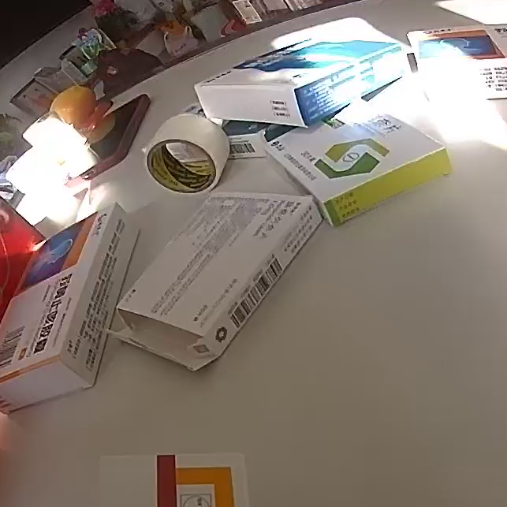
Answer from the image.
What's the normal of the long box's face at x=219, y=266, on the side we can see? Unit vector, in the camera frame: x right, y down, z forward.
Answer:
[-0.42, -0.70, -0.57]
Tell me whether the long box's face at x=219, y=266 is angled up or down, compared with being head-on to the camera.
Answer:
up
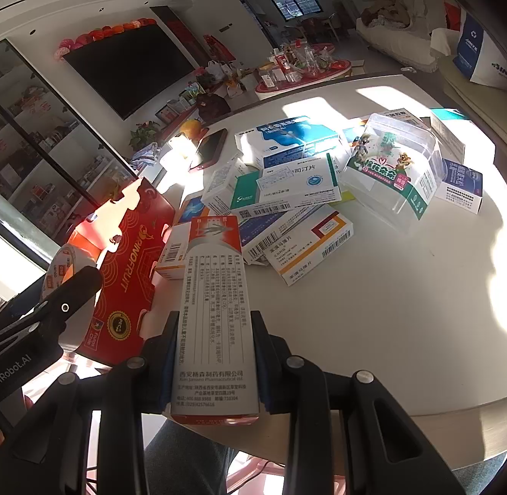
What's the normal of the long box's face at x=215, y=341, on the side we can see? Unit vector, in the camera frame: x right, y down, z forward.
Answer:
[0.07, -0.75, -0.65]
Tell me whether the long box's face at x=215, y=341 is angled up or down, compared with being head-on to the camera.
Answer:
up
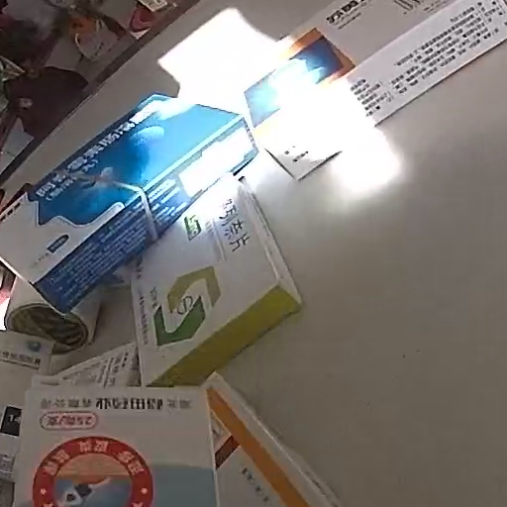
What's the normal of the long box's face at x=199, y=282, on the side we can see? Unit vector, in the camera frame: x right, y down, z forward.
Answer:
[-0.62, -0.56, -0.55]
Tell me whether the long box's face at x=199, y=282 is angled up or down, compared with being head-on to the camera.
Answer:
up
